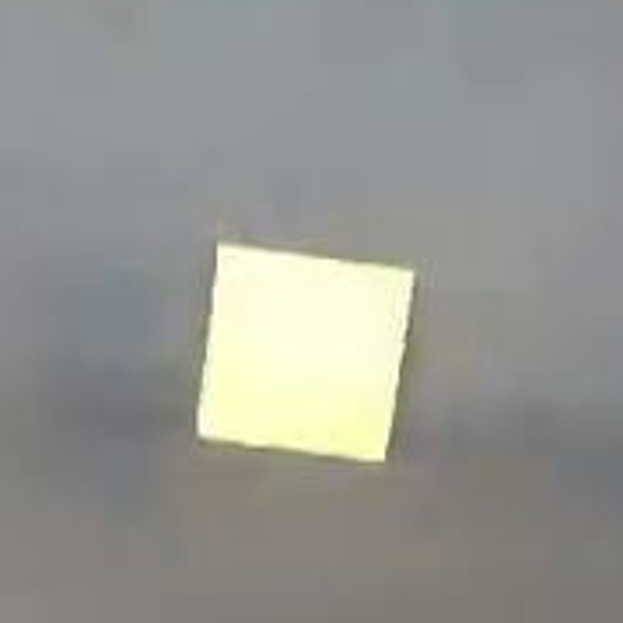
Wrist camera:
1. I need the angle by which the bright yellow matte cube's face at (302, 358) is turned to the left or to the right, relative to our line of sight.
Left by 2°.
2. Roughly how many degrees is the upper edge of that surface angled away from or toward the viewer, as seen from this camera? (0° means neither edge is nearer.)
Toward by 3°.
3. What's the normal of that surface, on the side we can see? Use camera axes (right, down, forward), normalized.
(-0.03, 0.02, -1.00)
